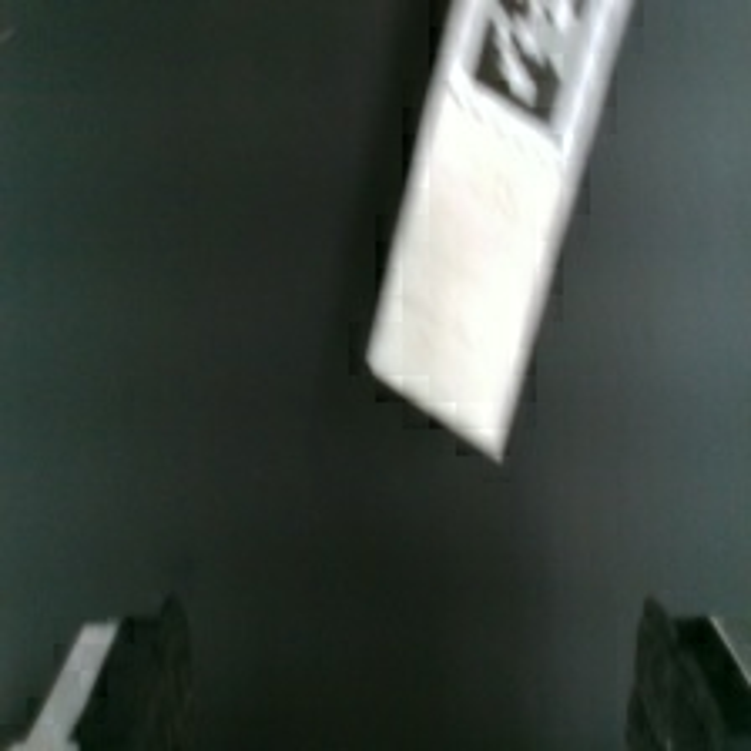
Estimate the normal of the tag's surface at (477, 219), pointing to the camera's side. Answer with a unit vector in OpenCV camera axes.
x=-0.08, y=0.11, z=-0.99
